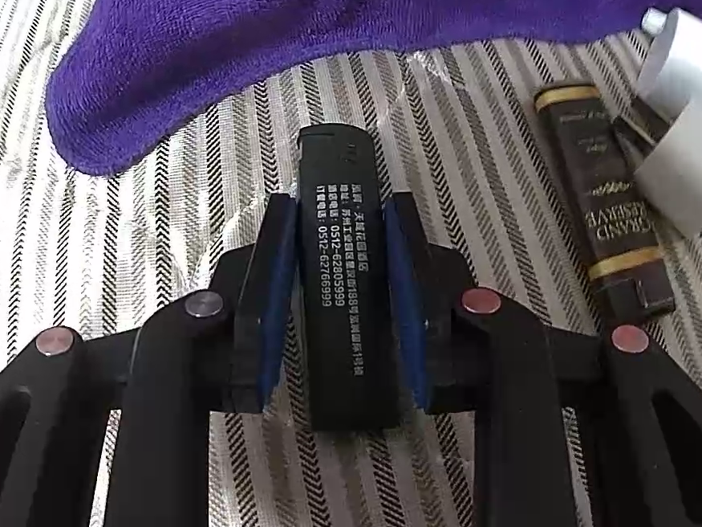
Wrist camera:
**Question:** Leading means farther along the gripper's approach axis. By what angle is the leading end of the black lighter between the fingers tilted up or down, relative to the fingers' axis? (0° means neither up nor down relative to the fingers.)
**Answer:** 42° up.

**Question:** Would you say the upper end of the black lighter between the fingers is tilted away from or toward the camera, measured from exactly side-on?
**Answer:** Away.

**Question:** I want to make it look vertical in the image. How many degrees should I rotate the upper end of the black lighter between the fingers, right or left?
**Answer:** Turn it 3° right.

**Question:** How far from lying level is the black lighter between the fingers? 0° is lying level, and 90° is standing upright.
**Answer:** 6°.

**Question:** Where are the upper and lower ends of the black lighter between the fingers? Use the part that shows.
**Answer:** x=335, y=123 and x=353, y=433

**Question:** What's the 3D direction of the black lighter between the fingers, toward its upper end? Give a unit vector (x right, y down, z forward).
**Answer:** (-0.06, -0.98, 0.21)

